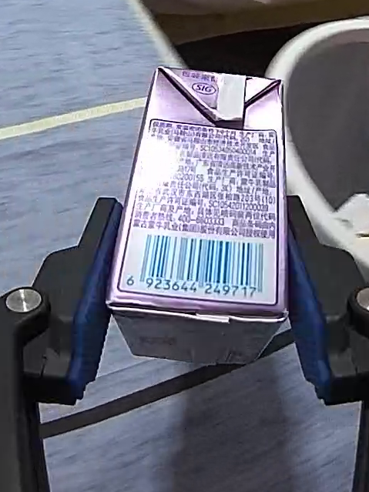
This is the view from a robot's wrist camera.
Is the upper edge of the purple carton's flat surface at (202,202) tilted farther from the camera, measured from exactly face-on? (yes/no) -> yes
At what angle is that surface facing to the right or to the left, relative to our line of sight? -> 0 degrees
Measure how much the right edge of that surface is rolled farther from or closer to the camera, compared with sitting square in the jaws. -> 1 degree closer
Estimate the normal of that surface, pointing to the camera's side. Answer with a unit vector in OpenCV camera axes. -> [-0.03, -0.42, -0.91]
